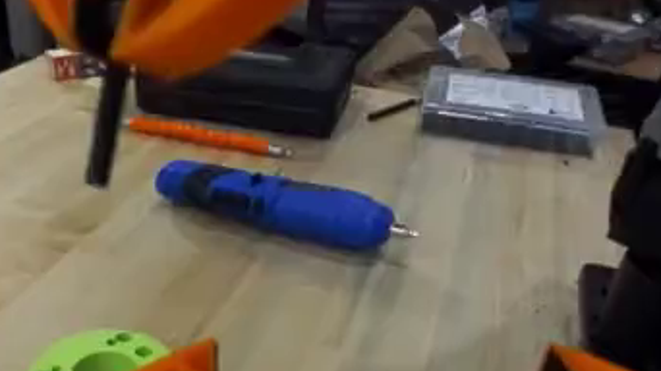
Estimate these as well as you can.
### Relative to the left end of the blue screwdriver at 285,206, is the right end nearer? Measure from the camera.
Yes.

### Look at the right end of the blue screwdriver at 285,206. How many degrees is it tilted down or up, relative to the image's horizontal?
14 deg down.

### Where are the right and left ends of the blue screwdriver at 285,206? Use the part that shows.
417,238 and 157,175

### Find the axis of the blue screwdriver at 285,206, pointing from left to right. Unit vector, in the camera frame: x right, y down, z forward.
(0.94, 0.23, -0.26)

